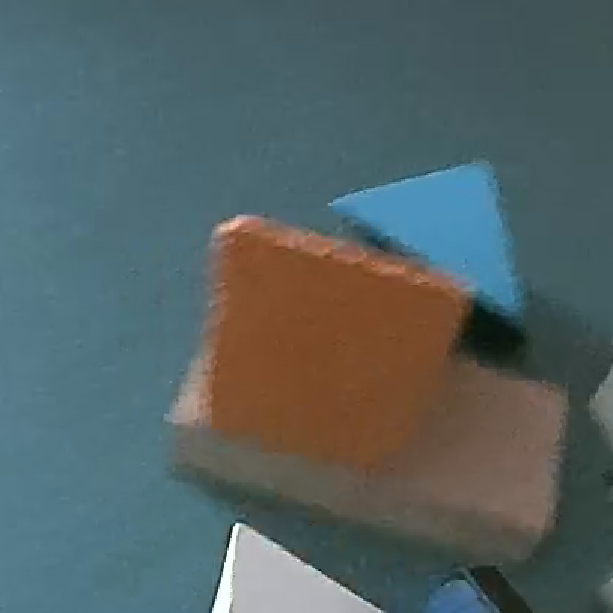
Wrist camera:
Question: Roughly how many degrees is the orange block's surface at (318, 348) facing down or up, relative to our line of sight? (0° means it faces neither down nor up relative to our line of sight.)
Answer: 40 degrees down

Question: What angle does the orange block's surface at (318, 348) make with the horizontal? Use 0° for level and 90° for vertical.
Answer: 80 degrees

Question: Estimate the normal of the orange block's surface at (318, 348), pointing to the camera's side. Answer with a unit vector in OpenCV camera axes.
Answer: (-0.19, 0.60, -0.78)

